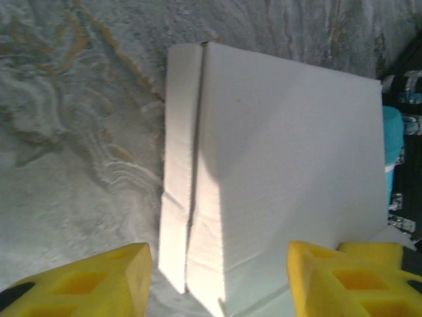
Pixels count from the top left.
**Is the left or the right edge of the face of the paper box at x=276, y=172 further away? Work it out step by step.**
Normal (right, down, forward): [0.60, 0.05, -0.80]
Result: the right edge

